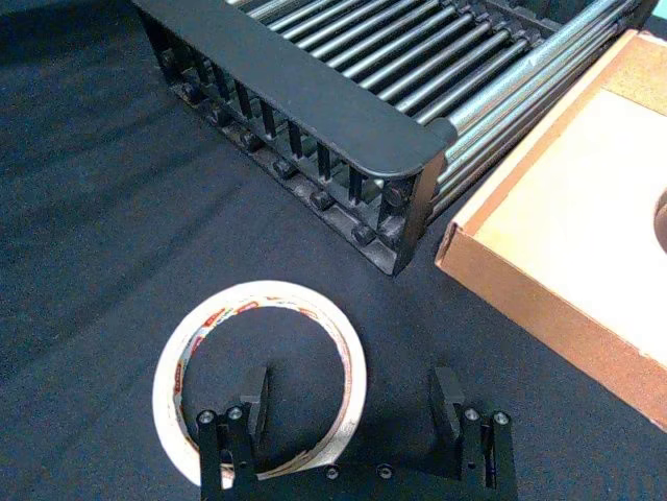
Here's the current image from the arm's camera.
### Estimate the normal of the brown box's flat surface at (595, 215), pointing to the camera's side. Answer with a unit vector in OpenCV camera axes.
x=-0.02, y=-0.52, z=-0.85

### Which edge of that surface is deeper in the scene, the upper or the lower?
the upper edge

